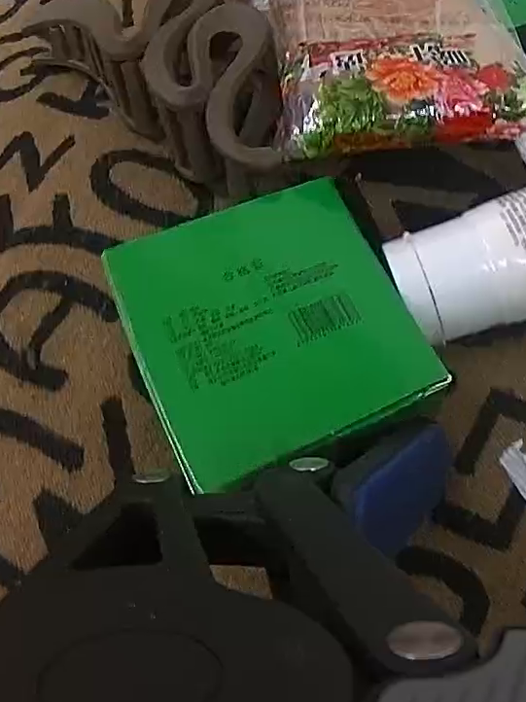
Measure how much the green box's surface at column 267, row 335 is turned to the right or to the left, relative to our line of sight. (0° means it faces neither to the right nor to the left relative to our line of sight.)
1 deg to the left
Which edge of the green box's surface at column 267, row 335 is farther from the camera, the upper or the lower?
The upper edge
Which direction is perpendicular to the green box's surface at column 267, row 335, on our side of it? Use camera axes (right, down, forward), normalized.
(-0.03, -0.51, -0.86)
